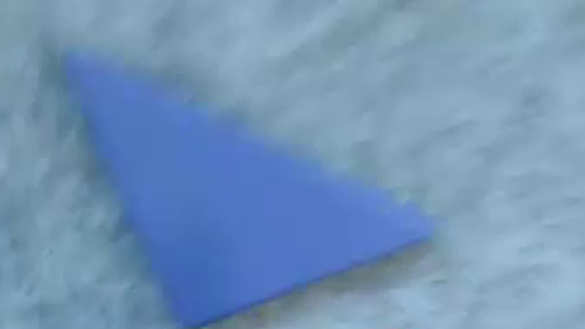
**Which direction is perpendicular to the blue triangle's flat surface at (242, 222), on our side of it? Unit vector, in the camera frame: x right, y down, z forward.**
(-0.04, 0.16, -0.99)

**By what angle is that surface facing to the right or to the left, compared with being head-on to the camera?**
Left by 6 degrees

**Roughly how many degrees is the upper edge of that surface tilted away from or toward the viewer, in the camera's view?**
Toward by 13 degrees

